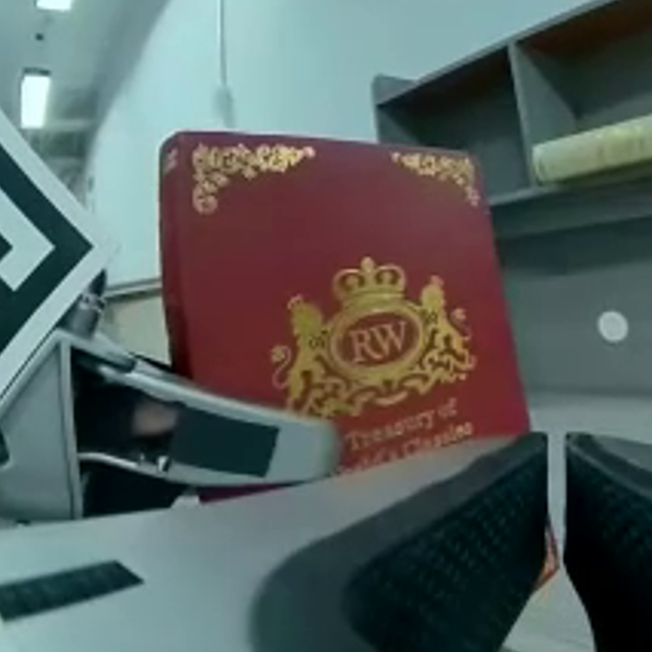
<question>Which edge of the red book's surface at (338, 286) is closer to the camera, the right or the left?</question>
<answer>The left edge</answer>
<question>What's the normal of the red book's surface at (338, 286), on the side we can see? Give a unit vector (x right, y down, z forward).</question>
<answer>x=0.34, y=0.04, z=-0.94</answer>
